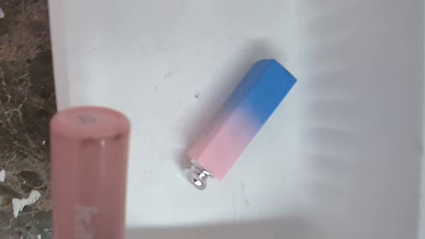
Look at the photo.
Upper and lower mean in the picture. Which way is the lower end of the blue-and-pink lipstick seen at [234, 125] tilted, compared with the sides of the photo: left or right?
Left

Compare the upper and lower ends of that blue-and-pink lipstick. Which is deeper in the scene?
Upper

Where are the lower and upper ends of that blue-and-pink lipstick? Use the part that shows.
[190, 181] and [281, 64]

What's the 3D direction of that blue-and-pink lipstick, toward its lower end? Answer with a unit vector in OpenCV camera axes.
[-0.60, 0.78, -0.15]

